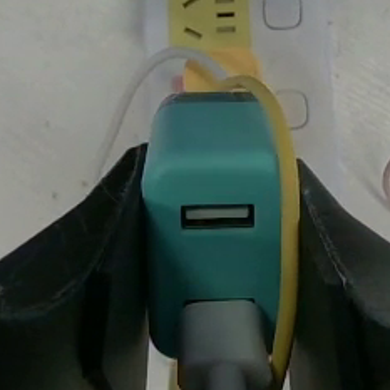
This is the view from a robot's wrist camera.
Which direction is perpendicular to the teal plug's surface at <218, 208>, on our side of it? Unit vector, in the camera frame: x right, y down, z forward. [0.00, 0.23, -0.97]
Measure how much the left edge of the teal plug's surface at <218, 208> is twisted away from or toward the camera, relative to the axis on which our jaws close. 3 degrees toward
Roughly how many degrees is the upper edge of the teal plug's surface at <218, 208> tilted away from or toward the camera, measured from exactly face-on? 14 degrees toward
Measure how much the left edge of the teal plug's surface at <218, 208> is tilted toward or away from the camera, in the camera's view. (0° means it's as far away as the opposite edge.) 2 degrees toward
